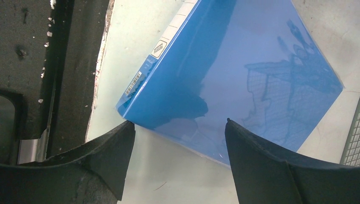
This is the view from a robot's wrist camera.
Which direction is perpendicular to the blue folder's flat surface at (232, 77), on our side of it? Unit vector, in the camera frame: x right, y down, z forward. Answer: [0.38, 0.30, -0.88]
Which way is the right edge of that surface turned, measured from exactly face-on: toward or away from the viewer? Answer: away from the viewer
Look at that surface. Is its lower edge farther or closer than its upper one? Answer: farther
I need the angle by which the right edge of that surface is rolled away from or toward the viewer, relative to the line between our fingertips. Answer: 23 degrees away from the viewer
